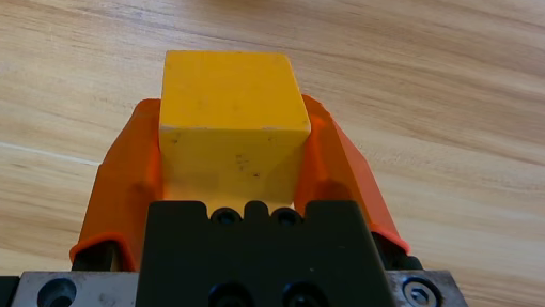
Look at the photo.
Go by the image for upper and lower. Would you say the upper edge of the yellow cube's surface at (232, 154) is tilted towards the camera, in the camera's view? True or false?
true
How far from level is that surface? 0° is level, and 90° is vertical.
7 degrees
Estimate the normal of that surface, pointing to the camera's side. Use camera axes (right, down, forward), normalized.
x=0.10, y=0.66, z=-0.74
